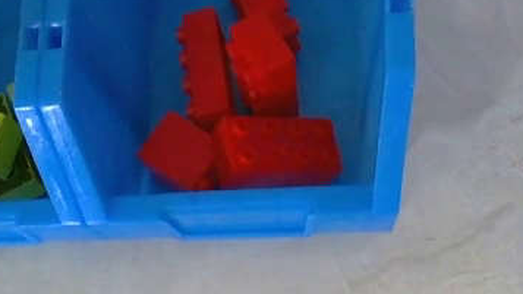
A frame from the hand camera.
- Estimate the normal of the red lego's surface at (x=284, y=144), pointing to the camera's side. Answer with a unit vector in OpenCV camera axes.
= [0.40, -0.41, -0.82]
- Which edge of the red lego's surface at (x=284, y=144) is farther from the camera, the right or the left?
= Right.
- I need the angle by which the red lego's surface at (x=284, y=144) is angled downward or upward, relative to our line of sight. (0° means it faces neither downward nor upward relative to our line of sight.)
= Up by 27°.
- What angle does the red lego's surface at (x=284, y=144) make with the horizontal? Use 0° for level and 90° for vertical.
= 30°.
